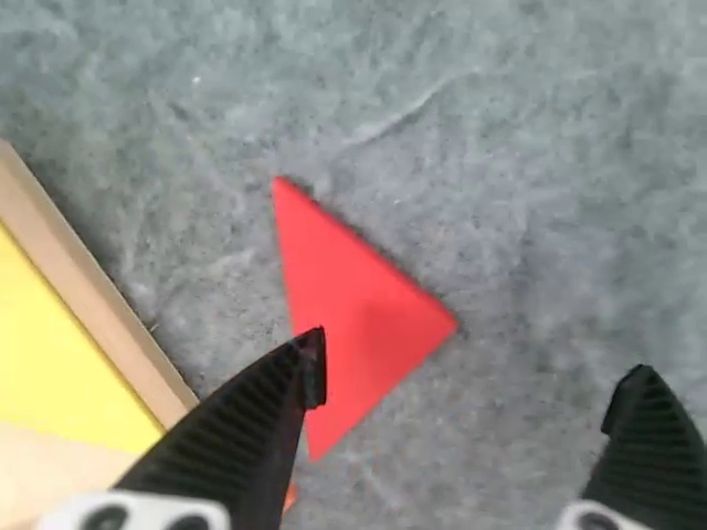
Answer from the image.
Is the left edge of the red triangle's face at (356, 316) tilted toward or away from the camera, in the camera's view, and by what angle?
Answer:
Toward by 3 deg
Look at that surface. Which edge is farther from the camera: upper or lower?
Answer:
Lower
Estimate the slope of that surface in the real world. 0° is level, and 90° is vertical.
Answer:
3 deg
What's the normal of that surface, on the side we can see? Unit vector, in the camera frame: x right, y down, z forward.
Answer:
(0.04, 0.41, -0.91)
